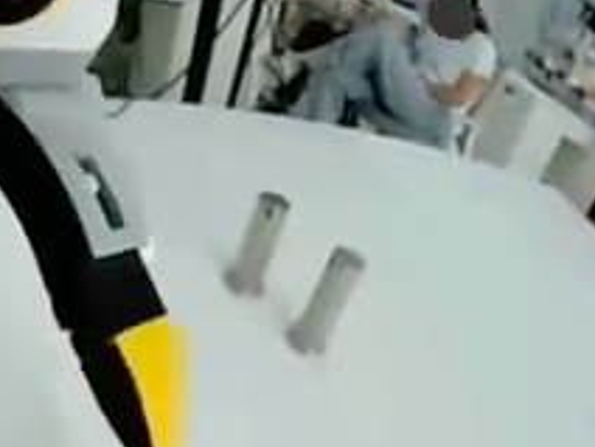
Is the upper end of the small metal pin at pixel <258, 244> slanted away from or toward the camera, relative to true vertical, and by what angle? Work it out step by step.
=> Ends: upper <277, 194>; lower <238, 294>
Axis, lower to upper (right, down, forward): (0.37, -0.82, -0.43)
Up: (0.35, -0.83, -0.43)
Result: 0°.
